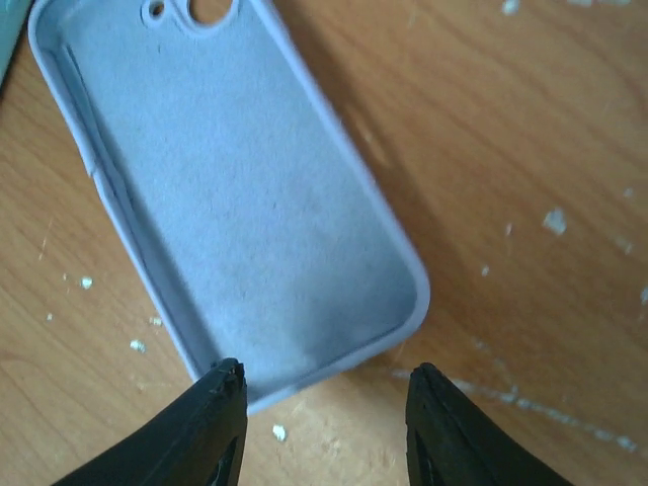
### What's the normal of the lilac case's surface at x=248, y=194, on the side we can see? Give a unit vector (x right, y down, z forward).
x=-0.25, y=0.03, z=-0.97

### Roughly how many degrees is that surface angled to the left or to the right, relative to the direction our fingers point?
15 degrees left

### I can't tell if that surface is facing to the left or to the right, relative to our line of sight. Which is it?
left

